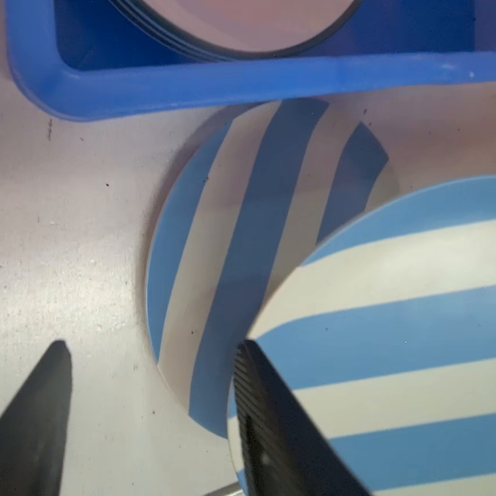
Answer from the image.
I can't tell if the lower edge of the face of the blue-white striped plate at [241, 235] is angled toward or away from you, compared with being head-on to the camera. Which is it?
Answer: away
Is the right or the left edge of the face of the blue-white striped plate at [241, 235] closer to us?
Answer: left
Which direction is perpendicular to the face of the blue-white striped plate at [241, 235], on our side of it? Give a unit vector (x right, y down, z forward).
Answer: [0.57, 0.25, -0.78]
